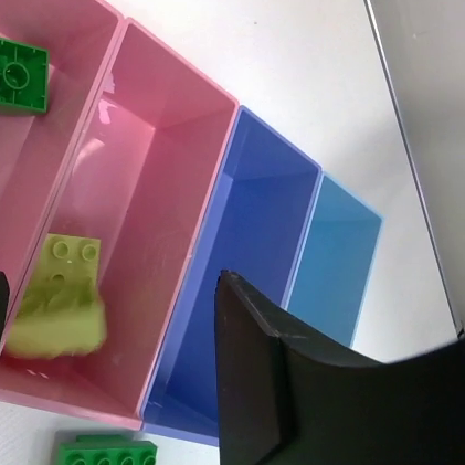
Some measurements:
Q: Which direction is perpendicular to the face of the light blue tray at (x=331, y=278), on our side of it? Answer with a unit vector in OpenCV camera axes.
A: (-0.62, -0.38, -0.69)
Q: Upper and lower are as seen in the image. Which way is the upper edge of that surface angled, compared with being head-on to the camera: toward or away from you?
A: away
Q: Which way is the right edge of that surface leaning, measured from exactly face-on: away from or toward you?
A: toward
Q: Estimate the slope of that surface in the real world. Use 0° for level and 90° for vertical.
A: 88°
